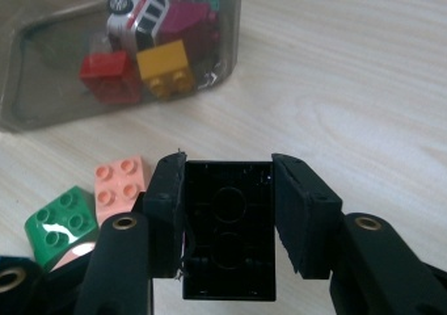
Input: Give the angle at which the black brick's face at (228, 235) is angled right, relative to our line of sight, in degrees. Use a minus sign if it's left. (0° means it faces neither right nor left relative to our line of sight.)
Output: 2
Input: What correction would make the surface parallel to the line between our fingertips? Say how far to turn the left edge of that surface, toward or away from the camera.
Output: Turn it toward the camera by 3 degrees.
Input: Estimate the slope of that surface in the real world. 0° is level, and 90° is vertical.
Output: 15 degrees.
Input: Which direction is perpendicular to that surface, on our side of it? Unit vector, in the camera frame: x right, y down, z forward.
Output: (0.02, -0.13, -0.99)
